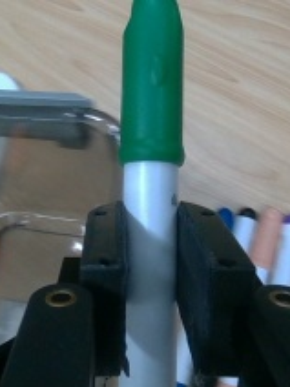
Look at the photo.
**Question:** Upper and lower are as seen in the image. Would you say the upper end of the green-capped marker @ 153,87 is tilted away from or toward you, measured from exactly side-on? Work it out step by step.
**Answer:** Ends: upper 157,0; lower 150,164
Axis, lower to upper (right, down, forward): x=0.04, y=-0.99, z=0.11
Result: away from me

